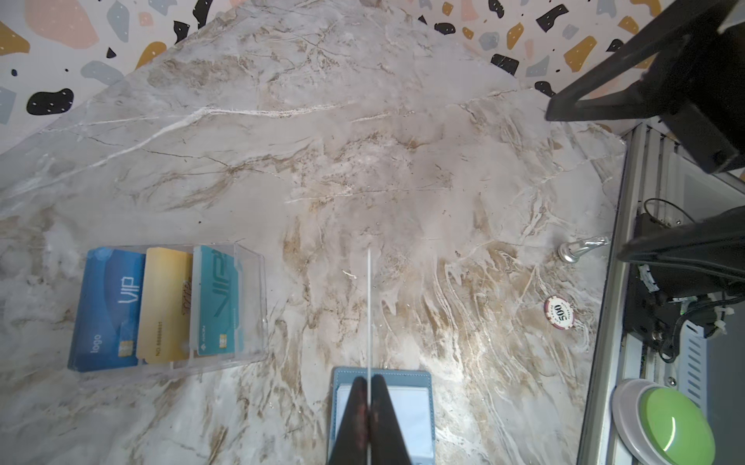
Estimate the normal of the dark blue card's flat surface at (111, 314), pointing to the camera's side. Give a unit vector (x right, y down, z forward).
(0.81, -0.36, -0.47)
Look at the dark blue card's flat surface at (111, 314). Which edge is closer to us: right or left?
the left edge
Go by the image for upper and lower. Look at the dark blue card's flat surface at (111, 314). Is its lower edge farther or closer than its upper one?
closer
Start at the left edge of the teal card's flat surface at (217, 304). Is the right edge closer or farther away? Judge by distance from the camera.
farther away
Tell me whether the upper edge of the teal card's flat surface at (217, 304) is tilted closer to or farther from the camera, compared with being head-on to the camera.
farther from the camera
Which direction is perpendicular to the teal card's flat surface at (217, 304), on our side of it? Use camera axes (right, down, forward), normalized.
(0.95, -0.26, -0.16)
